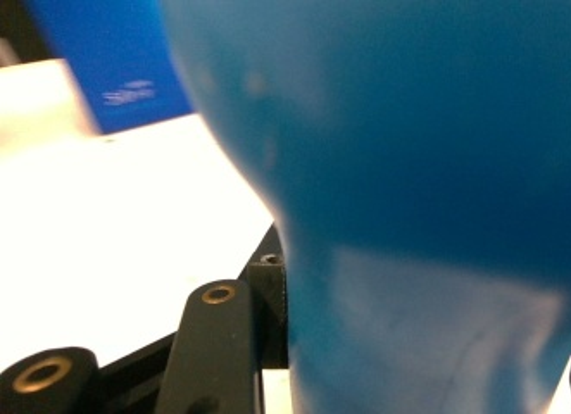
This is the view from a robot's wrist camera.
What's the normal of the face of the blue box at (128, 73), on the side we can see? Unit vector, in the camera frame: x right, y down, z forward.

x=0.36, y=0.54, z=-0.76

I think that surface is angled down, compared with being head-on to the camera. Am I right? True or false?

True.

